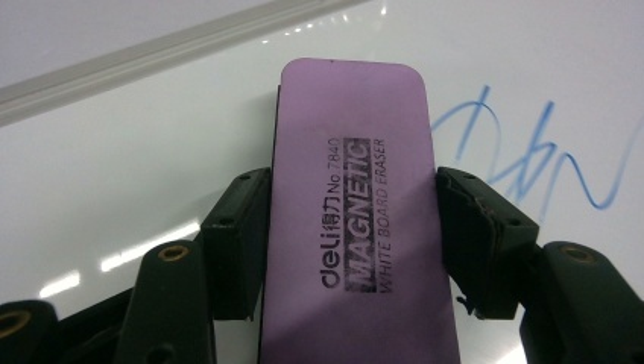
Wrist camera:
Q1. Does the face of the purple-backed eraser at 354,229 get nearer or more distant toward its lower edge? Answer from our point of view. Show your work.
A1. Normal (right, down, forward): [0.06, -0.38, -0.92]
Result: nearer

